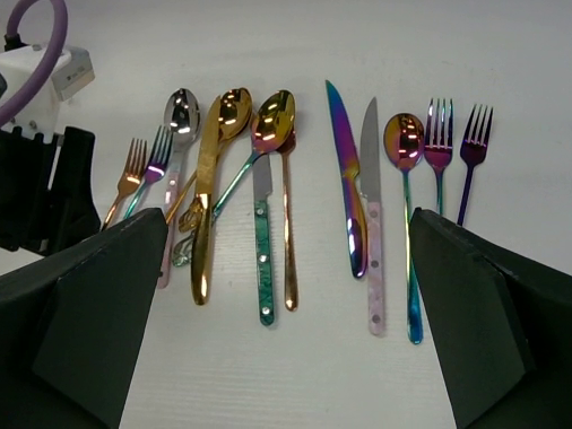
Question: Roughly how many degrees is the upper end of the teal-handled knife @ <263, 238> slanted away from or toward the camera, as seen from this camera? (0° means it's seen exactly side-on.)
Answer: 21° away

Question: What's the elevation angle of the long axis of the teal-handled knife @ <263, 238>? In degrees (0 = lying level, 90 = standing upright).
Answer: 2°

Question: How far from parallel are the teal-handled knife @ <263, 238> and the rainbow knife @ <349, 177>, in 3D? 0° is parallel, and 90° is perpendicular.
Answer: 1°

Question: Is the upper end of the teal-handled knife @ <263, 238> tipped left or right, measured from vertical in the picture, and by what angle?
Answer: 2° left

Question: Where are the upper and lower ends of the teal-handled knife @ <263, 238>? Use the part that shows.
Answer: <260, 155> and <266, 325>

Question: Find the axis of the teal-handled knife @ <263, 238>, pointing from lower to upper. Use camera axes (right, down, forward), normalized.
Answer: x=-0.06, y=-0.92, z=0.39

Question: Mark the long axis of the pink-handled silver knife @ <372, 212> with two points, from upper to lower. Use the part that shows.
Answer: <367, 98> and <378, 334>

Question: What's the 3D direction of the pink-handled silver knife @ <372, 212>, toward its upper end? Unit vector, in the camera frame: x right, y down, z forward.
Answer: x=0.05, y=-0.94, z=0.34

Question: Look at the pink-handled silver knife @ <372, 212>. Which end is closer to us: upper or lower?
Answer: lower

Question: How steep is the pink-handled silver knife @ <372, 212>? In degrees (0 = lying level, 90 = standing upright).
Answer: 1°

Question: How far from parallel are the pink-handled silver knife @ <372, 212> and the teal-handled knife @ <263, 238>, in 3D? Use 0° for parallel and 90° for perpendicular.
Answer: 7°

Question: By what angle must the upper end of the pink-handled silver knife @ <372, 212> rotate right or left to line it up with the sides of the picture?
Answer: turn it 3° right

